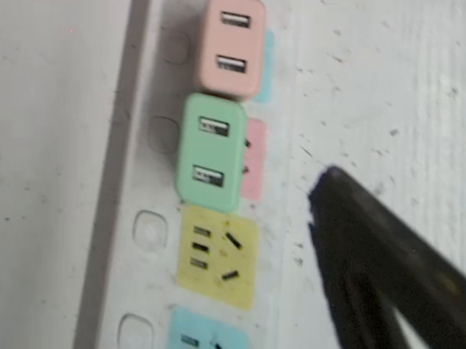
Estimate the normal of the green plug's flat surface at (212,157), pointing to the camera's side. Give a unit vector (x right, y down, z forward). [0.02, 0.08, -1.00]
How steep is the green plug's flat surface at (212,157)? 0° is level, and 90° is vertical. 2 deg
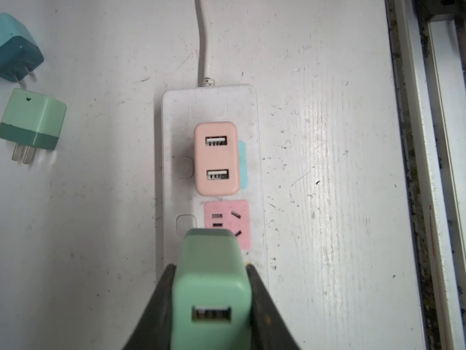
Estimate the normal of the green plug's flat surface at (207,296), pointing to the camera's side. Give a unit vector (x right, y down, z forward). [0.08, 0.28, -0.96]
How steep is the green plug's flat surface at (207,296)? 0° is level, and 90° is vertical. 16 deg
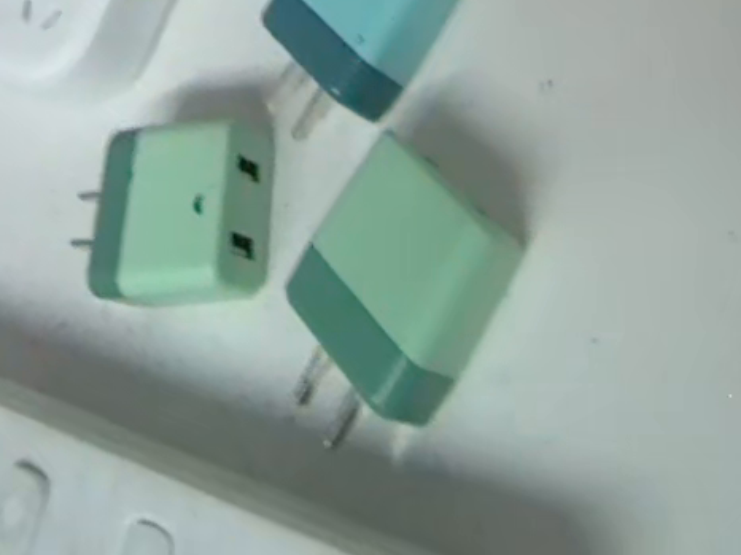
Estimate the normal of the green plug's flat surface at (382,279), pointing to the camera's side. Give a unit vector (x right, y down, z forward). [-0.47, -0.10, -0.88]
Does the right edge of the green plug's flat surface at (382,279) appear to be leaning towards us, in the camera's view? yes
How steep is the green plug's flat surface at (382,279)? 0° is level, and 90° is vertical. 3 deg
